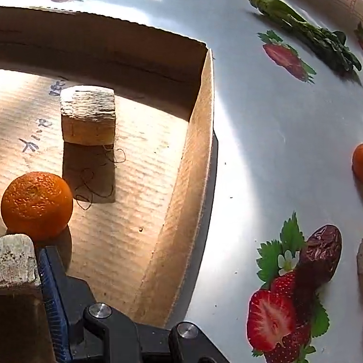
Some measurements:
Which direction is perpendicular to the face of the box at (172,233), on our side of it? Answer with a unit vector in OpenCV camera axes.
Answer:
x=-0.85, y=-0.43, z=-0.32
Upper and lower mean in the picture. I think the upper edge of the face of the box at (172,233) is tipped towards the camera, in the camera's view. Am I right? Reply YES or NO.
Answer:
NO
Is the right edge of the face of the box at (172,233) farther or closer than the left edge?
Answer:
closer
